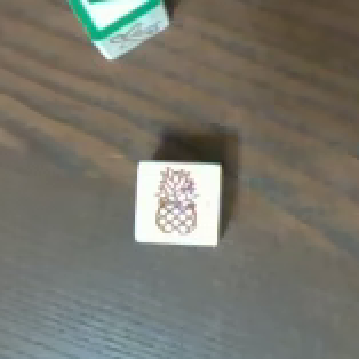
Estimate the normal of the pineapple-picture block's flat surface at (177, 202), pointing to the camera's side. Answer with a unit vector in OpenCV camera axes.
x=-0.11, y=-0.03, z=-0.99
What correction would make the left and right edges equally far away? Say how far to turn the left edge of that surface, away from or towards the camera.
turn it towards the camera by 6 deg
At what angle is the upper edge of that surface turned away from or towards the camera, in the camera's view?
0 deg
